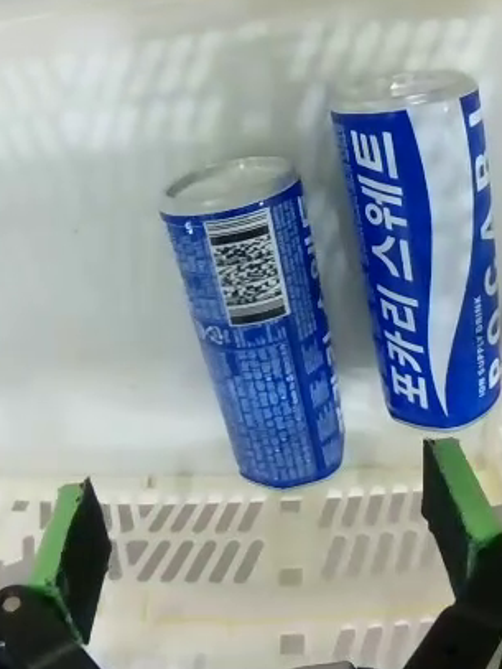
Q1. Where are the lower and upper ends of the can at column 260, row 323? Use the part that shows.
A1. column 300, row 484 and column 220, row 163

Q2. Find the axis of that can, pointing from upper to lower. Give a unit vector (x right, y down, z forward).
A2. x=0.22, y=0.87, z=0.44

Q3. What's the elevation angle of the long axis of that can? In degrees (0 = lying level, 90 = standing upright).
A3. 4°

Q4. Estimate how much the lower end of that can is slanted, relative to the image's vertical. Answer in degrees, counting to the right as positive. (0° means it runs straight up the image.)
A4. 14

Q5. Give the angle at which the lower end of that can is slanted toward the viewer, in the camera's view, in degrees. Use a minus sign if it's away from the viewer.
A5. -27

